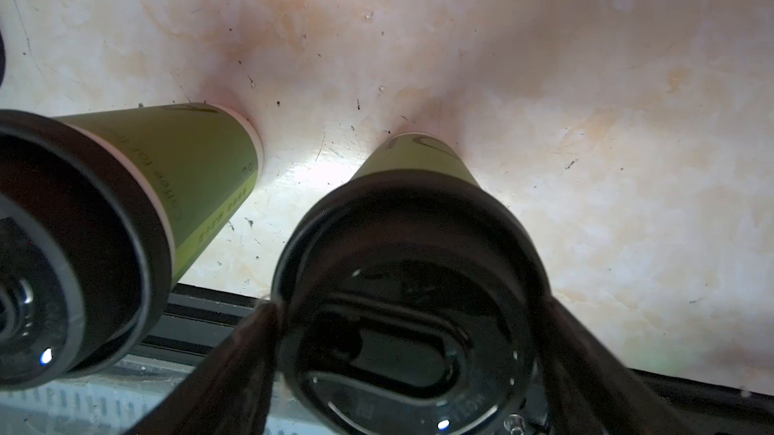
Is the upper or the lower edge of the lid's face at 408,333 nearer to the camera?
upper
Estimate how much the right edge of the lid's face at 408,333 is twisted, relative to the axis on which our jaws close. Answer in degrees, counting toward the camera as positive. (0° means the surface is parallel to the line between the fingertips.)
1
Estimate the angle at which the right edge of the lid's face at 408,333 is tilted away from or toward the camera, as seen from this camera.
1° toward
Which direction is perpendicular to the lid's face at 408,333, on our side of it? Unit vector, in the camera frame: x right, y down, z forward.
[-0.07, 0.45, -0.89]
